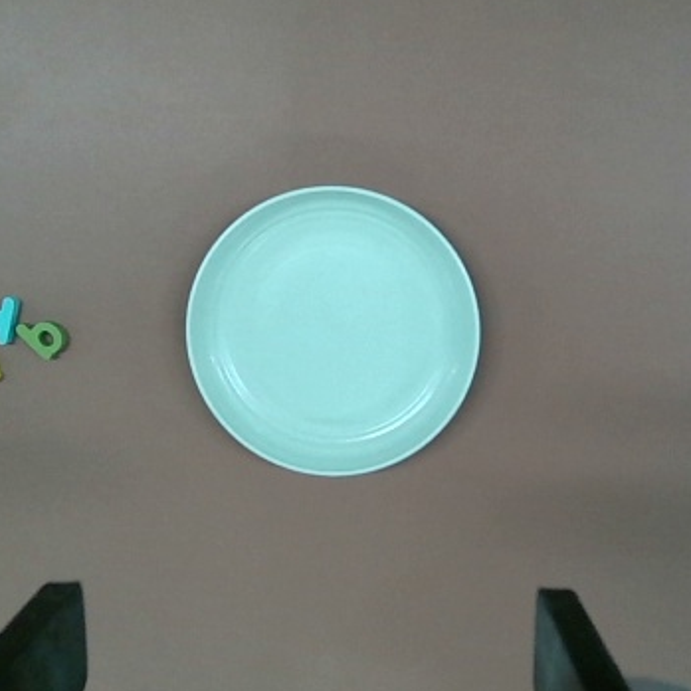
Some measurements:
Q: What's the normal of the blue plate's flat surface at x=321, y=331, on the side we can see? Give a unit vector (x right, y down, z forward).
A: [-0.06, 0.19, -0.98]
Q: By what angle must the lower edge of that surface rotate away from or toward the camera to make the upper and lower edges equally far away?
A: turn it toward the camera by 10 degrees
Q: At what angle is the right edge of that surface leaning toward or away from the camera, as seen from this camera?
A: toward by 5 degrees
